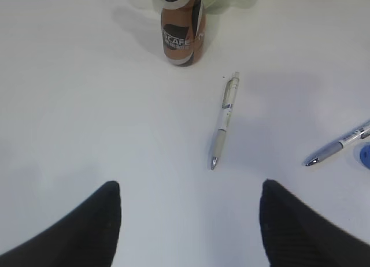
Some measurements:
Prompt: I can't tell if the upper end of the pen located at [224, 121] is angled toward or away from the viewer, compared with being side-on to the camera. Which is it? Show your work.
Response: Ends: upper [235, 71]; lower [213, 170]
Axis, lower to upper (right, down, forward): (0.25, -0.91, 0.33)
Result: away from the viewer

